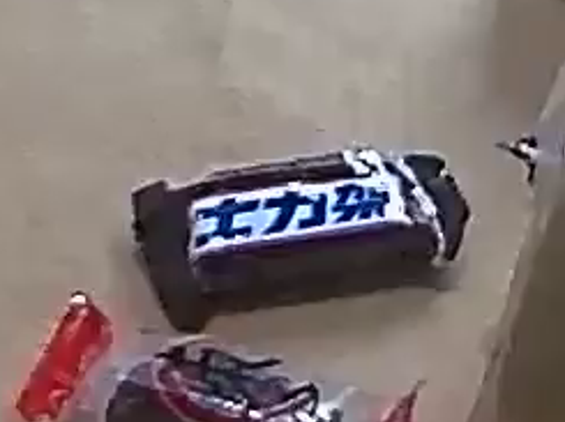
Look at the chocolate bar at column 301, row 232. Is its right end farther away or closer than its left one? Farther away
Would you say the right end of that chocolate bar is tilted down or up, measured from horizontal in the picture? Up
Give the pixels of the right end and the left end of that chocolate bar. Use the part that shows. column 466, row 203 and column 135, row 255
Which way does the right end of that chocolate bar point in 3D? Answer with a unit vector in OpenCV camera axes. (0.95, -0.14, 0.26)
